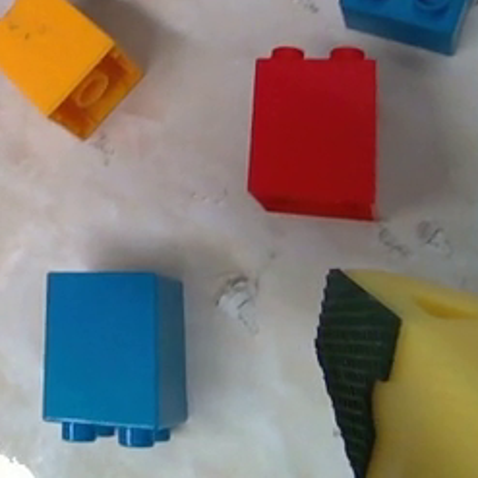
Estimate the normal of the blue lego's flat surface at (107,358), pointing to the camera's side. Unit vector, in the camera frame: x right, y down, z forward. x=-0.18, y=-0.13, z=-0.98
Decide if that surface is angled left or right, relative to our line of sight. left
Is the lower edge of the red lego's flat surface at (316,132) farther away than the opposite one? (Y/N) N
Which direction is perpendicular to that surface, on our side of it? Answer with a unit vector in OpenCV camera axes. x=-0.18, y=-0.11, z=-0.98
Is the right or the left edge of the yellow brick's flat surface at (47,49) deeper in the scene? left
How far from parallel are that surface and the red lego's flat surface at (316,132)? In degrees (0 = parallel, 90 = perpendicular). 1 degree
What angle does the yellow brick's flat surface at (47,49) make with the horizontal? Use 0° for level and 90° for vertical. 1 degree
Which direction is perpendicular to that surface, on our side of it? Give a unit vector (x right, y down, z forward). x=-0.19, y=-0.12, z=-0.97
